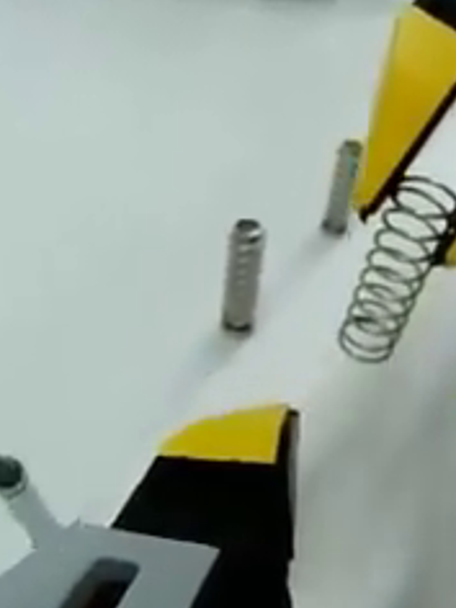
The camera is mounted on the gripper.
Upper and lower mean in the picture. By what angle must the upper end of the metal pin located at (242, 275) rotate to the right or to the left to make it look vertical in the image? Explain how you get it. Ends: upper (250, 219); lower (236, 331)
Result: Turn it left by 7 degrees
